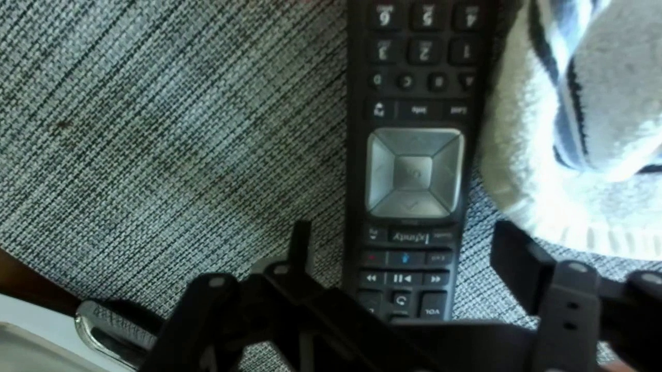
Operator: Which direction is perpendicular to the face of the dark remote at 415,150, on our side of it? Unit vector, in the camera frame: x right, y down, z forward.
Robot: (-0.04, 0.35, -0.93)
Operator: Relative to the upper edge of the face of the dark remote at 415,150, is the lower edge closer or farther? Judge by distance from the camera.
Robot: farther
